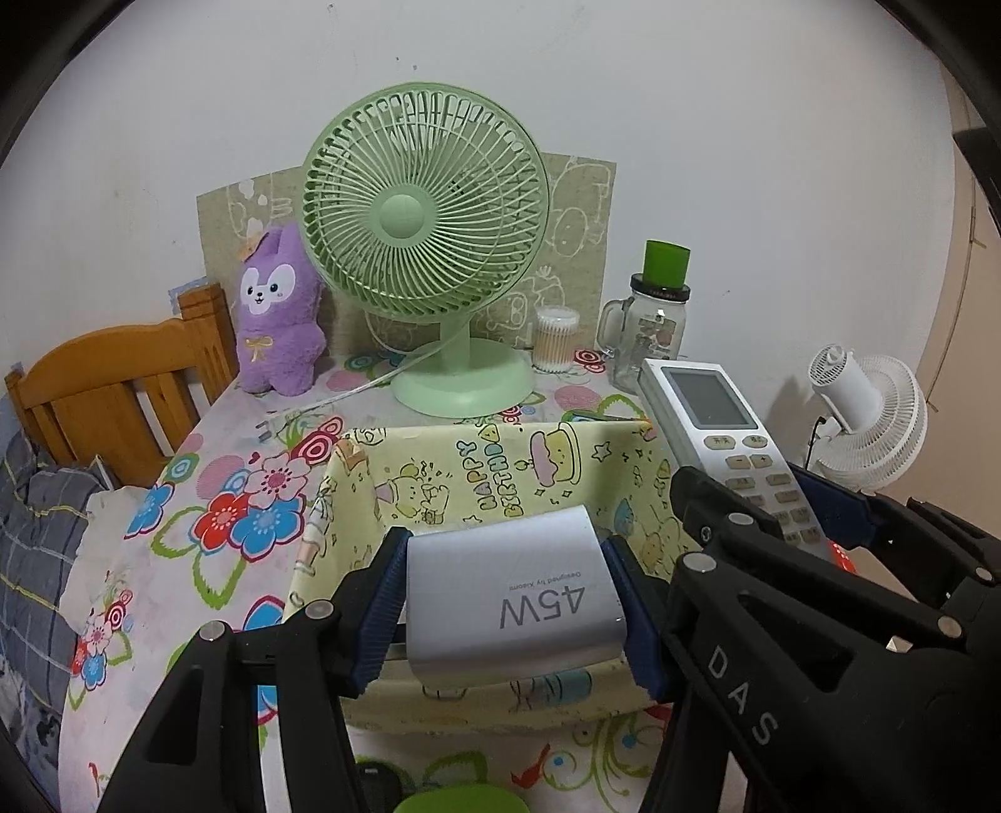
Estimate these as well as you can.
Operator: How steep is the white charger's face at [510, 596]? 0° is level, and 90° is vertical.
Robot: 9°
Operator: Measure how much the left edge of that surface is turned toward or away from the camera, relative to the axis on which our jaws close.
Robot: 7° away
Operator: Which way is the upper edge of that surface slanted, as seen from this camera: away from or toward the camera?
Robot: Away
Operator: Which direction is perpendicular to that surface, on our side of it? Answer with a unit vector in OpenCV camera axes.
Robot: [-0.12, -0.80, -0.58]
